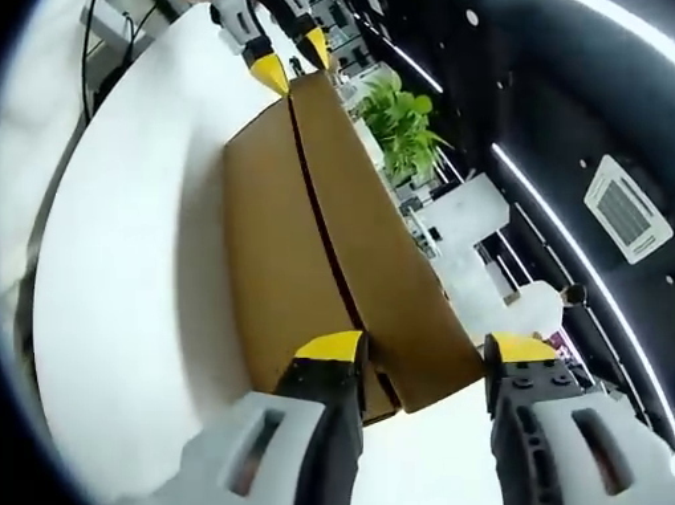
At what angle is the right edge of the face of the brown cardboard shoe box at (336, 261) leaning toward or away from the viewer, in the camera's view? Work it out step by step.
Normal (right, down, forward): (-0.56, -0.28, -0.78)
Result: 36 degrees toward the viewer
